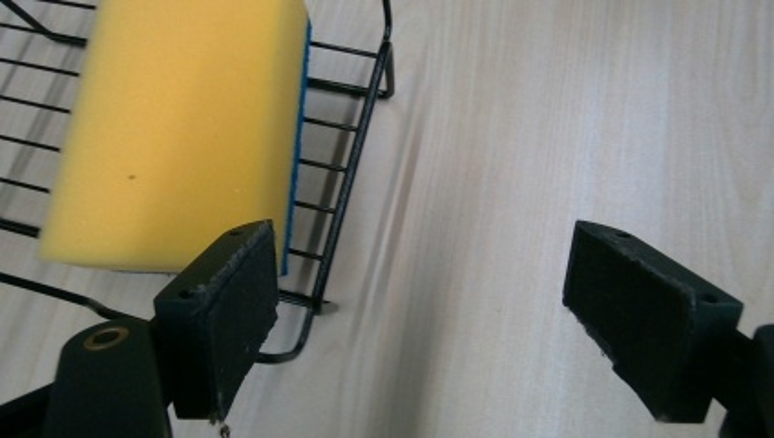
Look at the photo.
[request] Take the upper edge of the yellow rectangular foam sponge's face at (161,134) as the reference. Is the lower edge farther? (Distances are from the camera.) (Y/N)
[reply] N
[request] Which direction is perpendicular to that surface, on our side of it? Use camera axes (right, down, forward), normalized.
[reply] [-0.04, -0.22, -0.97]
